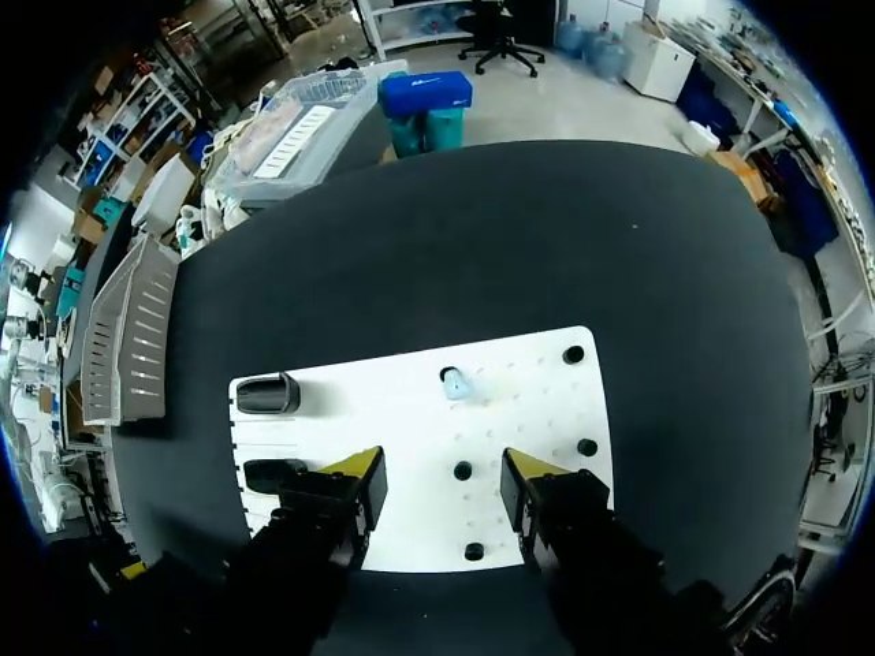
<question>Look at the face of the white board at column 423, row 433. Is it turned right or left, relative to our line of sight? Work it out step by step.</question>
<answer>Normal (right, down, forward): x=-0.15, y=-0.26, z=-0.95
Result: left</answer>
